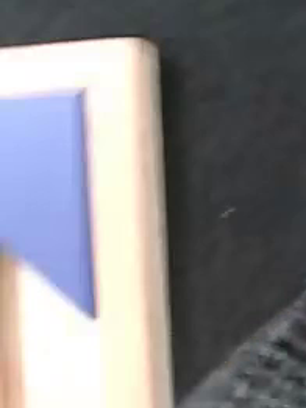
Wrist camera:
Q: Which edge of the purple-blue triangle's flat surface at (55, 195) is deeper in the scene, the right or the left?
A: Left
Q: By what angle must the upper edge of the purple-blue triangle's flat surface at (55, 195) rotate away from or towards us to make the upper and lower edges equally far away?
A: Turn it 1 degree towards us
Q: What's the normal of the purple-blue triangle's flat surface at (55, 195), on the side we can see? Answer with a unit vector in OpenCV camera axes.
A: [-0.45, 0.00, -0.89]
